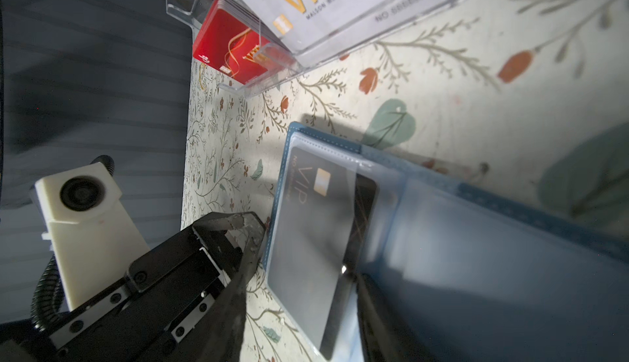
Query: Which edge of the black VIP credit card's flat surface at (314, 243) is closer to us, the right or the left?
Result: the right edge
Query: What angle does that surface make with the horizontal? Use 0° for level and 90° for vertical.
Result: 5 degrees
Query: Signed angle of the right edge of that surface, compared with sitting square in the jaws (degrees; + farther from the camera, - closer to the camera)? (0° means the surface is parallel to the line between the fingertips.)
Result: -50
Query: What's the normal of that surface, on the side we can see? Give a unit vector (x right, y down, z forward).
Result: [-0.72, 0.03, -0.69]
